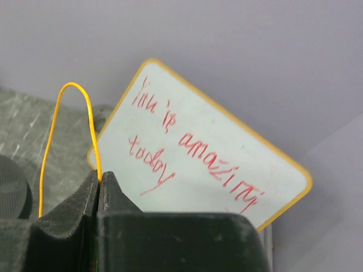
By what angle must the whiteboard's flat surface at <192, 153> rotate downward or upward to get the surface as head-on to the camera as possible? turn it 10 degrees upward
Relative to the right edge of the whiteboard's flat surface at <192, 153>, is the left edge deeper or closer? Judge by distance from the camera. deeper
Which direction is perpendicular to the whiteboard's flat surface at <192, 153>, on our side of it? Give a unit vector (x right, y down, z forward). [-0.33, 0.11, -0.94]
